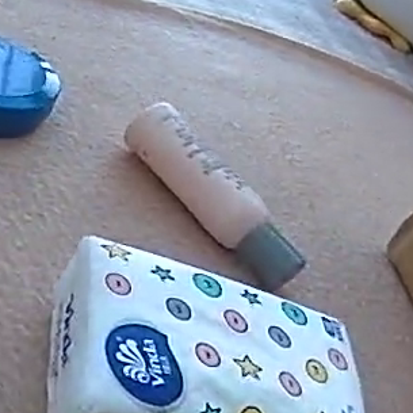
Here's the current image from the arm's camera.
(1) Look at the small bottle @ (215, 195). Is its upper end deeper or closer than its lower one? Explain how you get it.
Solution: Ends: upper (137, 114); lower (290, 280)
Axis, lower to upper (right, down, forward): x=-0.63, y=-0.73, z=0.26
Result: Deeper
